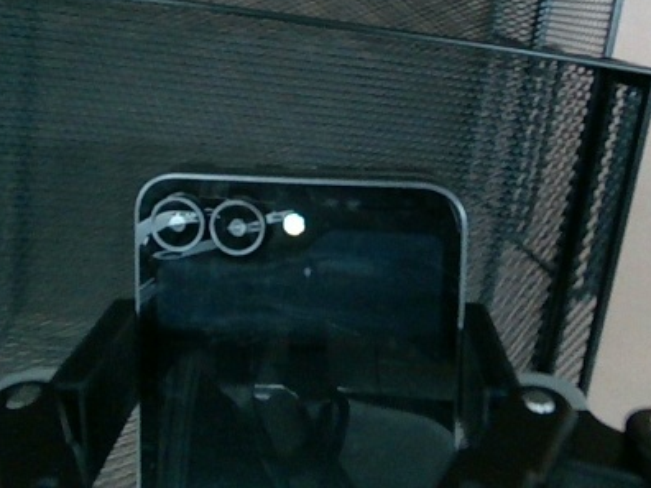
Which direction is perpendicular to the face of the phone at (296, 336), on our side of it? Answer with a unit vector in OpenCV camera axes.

x=-0.04, y=0.25, z=-0.97

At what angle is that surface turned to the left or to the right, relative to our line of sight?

5° to the left

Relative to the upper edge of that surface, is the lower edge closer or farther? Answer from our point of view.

farther

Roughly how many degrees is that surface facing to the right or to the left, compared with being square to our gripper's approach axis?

1° to the left

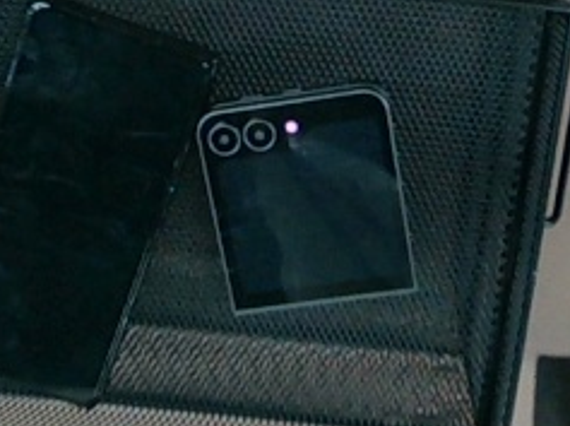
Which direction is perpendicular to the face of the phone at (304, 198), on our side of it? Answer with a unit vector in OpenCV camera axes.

x=-0.10, y=0.41, z=-0.91

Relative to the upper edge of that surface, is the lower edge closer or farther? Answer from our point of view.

farther

